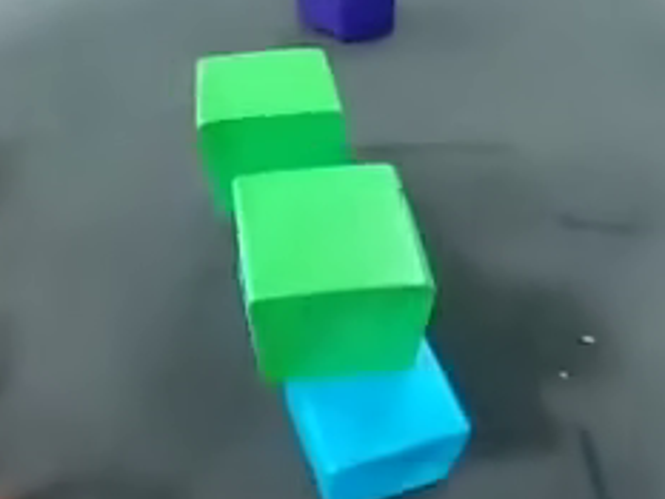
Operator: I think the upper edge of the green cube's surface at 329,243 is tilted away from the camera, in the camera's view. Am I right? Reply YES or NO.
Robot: YES
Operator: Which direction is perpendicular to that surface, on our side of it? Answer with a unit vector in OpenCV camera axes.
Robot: (0.02, -0.66, -0.75)
